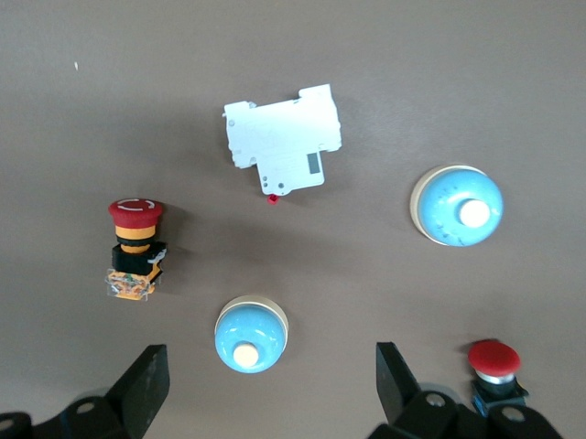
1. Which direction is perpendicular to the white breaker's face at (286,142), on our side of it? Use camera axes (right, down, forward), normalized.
(-0.04, 0.23, -0.97)
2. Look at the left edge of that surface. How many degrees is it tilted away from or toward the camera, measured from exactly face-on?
4 deg away.
